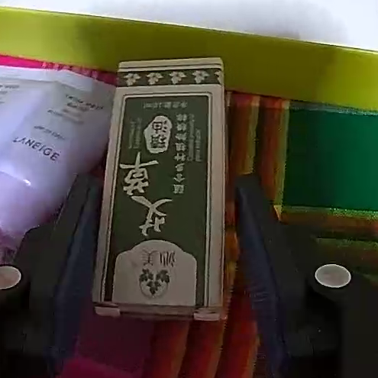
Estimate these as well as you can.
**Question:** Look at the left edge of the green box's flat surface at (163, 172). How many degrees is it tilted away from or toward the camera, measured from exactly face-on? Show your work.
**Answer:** Normal (right, down, forward): [-0.03, -0.35, -0.94]
Result: 5 degrees away from the camera

